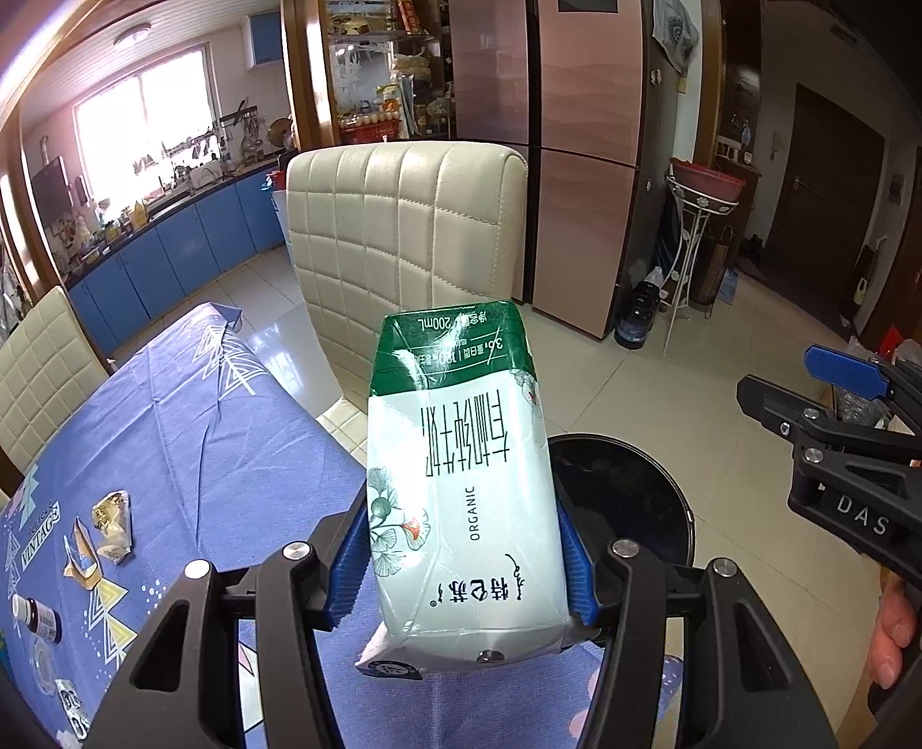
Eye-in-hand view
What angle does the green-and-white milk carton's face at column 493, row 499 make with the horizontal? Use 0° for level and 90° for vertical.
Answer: 22 degrees
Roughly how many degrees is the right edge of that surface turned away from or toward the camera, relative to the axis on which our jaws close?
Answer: toward by 14 degrees
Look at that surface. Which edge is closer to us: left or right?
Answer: right
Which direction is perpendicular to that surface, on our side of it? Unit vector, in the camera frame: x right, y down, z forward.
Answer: [-0.24, -0.45, -0.86]
